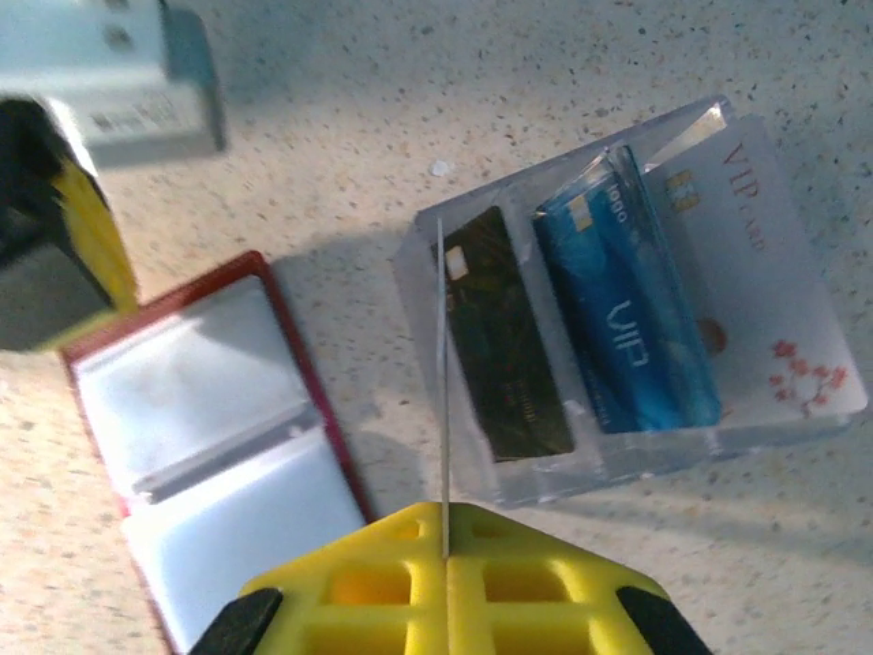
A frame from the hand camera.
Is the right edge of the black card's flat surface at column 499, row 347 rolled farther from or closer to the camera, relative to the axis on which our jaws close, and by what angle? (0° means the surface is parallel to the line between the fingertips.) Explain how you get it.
Normal (right, down, forward): x=-0.72, y=0.12, z=-0.68
Line between the fingertips: x=1.00, y=-0.01, z=-0.01
Result: 45 deg closer
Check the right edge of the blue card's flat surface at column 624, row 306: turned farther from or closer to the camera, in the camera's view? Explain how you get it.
Normal (right, down, forward): x=-0.76, y=0.15, z=-0.64
Result: Closer
